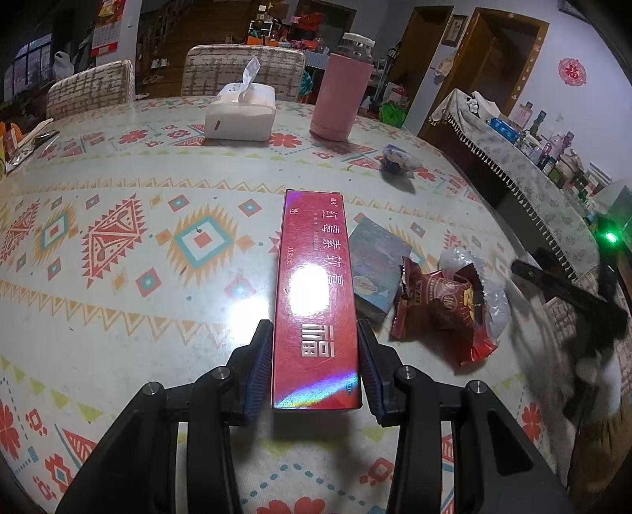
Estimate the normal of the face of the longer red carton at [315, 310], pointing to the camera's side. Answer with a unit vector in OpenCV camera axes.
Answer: x=0.12, y=-0.56, z=-0.82
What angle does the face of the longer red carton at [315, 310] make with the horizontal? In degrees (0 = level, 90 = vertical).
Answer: 9 degrees
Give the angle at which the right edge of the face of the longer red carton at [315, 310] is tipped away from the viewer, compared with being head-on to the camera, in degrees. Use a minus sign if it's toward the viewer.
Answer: 7
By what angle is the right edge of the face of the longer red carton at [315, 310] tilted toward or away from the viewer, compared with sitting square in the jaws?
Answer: 6 degrees away
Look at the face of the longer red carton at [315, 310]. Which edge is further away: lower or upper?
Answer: upper
